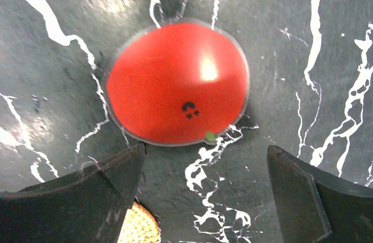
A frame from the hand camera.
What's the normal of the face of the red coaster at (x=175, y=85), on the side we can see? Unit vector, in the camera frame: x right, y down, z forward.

(0.08, 0.46, -0.89)

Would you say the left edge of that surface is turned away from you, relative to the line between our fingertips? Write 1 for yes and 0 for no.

0

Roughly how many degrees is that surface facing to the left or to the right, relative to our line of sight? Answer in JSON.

{"direction": "right", "degrees": 2}

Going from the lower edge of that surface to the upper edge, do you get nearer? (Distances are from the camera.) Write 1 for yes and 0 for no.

1

